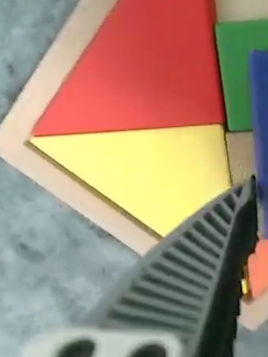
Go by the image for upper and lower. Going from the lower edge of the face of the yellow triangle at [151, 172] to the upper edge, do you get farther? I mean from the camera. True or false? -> false
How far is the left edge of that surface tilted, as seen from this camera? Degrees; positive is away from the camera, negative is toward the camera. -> 21
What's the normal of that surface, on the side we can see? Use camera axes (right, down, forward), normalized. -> x=-0.35, y=0.42, z=-0.84
